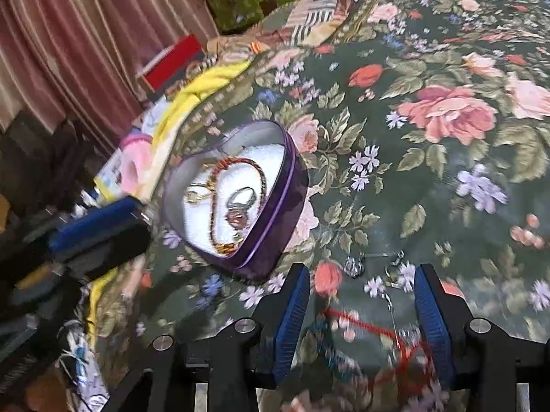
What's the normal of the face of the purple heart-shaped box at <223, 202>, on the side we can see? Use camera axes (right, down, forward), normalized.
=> (-0.43, -0.49, -0.76)
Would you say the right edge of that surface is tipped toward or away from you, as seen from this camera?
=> Toward.
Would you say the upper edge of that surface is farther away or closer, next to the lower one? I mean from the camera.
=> Farther away.
